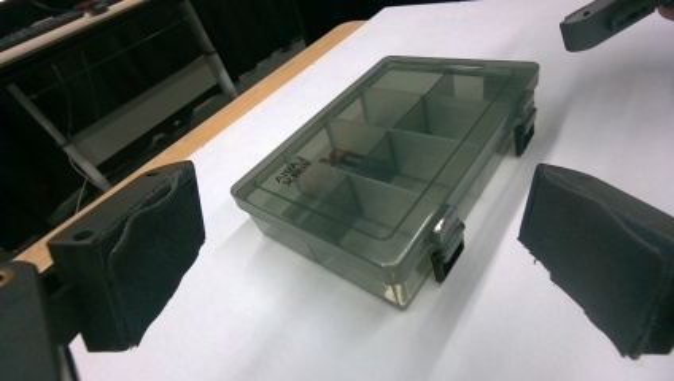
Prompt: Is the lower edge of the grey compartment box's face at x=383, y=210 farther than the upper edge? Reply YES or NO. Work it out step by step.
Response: Normal (right, down, forward): (-0.28, -0.73, -0.63)
Result: NO

